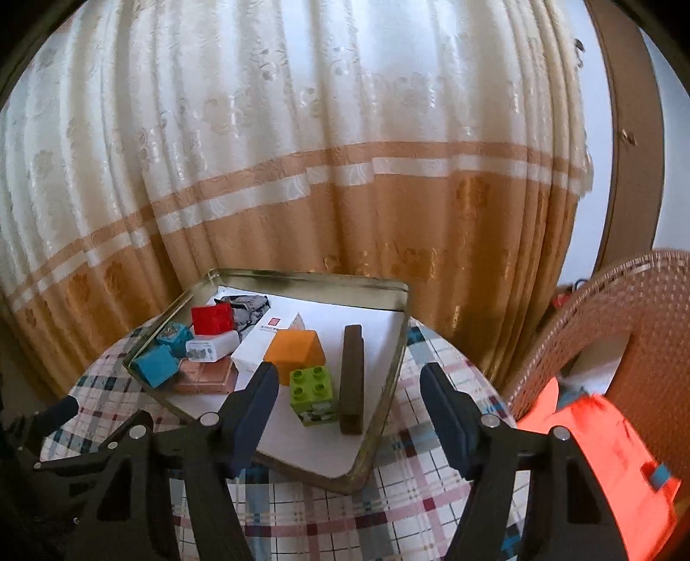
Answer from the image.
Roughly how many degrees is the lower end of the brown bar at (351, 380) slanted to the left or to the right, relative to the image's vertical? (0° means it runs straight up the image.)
left by 3 deg
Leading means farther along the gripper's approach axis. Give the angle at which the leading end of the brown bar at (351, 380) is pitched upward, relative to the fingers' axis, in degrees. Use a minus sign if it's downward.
26
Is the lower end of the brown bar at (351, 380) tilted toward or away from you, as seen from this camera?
toward
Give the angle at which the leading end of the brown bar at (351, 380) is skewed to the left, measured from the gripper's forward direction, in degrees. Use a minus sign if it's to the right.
-3
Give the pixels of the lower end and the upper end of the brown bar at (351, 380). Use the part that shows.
(349, 435) and (354, 324)
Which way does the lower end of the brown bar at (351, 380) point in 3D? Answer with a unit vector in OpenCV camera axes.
x=-0.06, y=0.61, z=-0.79
